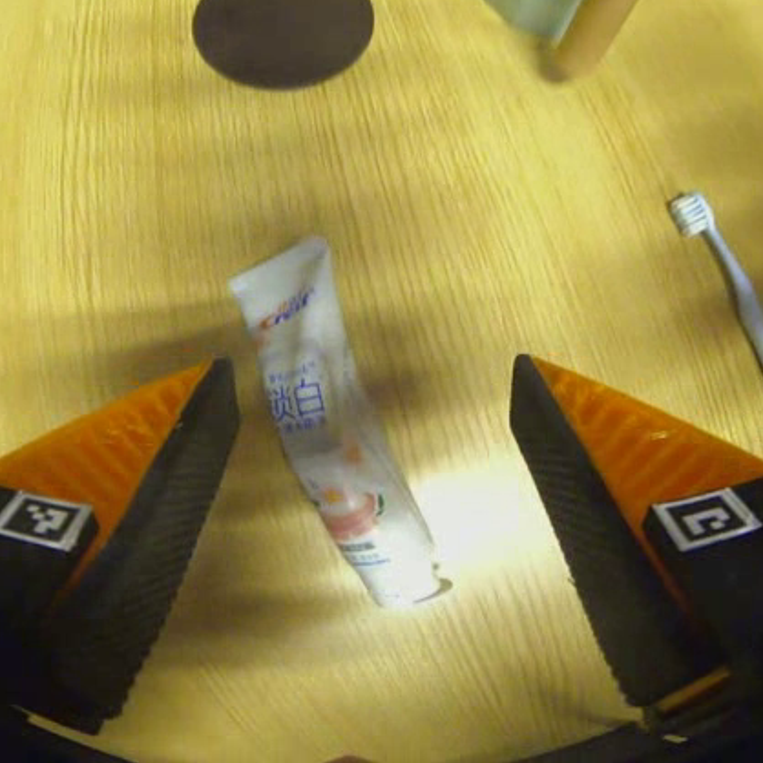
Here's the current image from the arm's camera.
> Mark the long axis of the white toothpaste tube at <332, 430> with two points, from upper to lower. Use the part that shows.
<262, 248> and <416, 602>
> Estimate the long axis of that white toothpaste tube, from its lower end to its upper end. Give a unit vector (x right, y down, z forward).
[-0.35, -0.93, 0.11]
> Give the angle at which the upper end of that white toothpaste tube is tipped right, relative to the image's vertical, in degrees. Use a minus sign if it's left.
-23
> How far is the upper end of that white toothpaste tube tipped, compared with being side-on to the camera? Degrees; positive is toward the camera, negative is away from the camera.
-3
